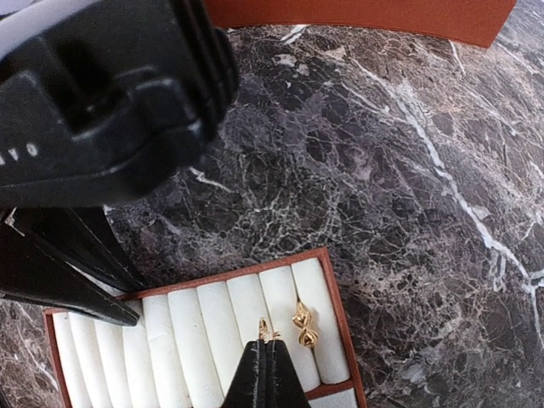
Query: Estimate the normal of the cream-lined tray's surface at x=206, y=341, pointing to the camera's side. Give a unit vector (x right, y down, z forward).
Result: x=-0.08, y=-0.33, z=-0.94
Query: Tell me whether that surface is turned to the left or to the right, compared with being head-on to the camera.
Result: left
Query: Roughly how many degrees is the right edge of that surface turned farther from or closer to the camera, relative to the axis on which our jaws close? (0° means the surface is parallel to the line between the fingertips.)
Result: closer by 6°
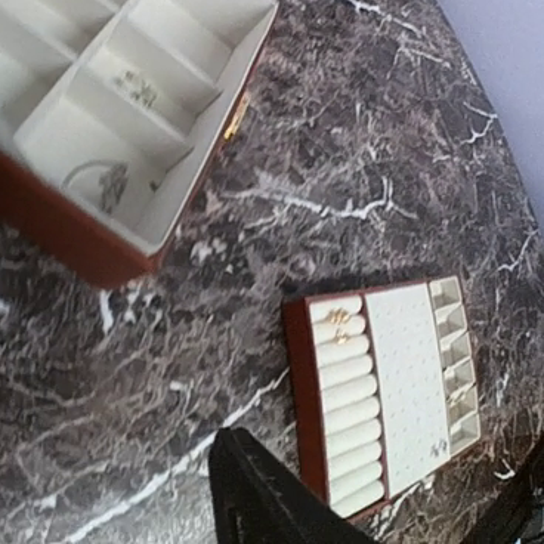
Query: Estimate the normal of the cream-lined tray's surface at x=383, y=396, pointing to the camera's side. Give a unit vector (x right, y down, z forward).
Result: x=0.63, y=-0.23, z=-0.74
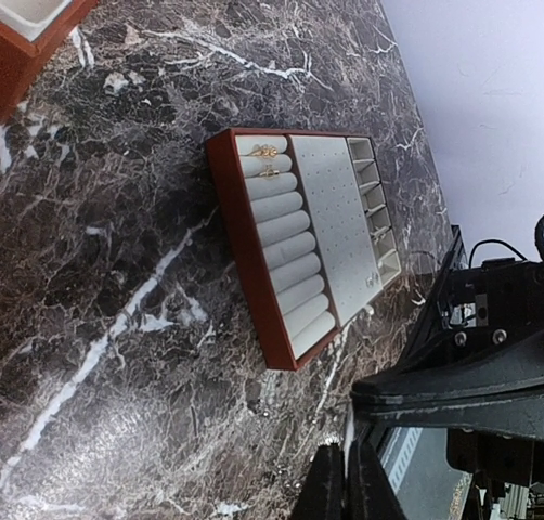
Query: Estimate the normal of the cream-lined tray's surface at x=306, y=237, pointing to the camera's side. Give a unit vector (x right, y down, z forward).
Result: x=0.74, y=-0.13, z=-0.66
